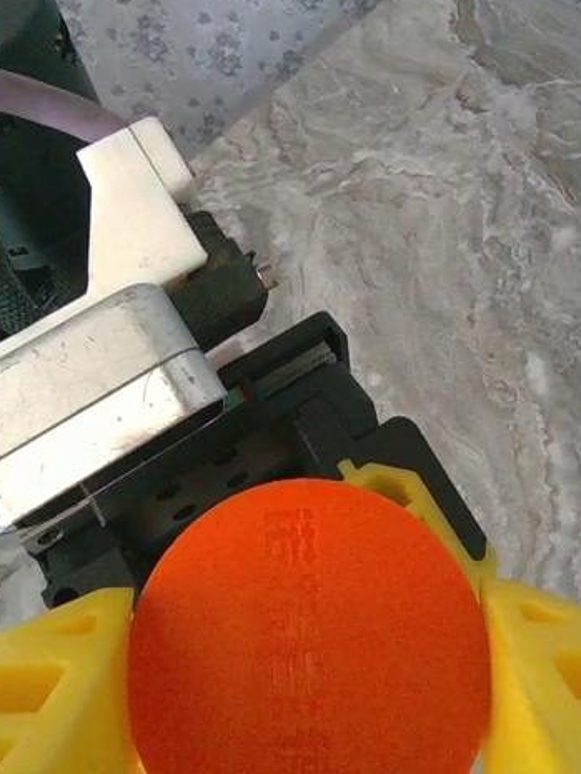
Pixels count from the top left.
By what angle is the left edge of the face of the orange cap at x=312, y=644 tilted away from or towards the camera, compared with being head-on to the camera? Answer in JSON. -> {"direction": "away", "degrees": 1}
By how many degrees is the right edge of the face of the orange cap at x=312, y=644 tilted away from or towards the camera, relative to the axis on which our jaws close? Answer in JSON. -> {"direction": "towards", "degrees": 1}
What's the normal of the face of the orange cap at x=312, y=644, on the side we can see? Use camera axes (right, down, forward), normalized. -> (-0.05, -0.39, -0.92)
